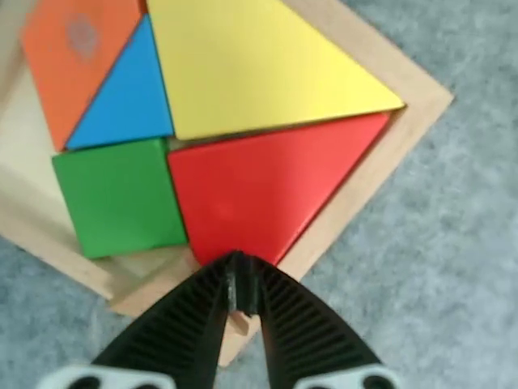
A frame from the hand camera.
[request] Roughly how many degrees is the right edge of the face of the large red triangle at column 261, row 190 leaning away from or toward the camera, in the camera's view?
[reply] 1° toward
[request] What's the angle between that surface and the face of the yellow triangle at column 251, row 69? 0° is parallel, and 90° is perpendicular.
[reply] 1°
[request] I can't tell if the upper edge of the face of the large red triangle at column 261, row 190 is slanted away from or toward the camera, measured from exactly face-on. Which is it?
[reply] toward
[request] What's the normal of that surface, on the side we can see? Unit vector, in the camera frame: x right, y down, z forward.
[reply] [-0.02, 0.28, -0.96]
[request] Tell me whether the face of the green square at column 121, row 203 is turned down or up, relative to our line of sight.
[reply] down
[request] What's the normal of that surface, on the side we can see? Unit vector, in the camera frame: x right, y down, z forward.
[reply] [-0.05, 0.28, -0.96]
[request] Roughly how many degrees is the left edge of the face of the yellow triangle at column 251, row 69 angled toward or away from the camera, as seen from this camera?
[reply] 3° away
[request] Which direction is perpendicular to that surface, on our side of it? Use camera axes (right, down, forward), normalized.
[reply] [-0.03, 0.25, -0.97]
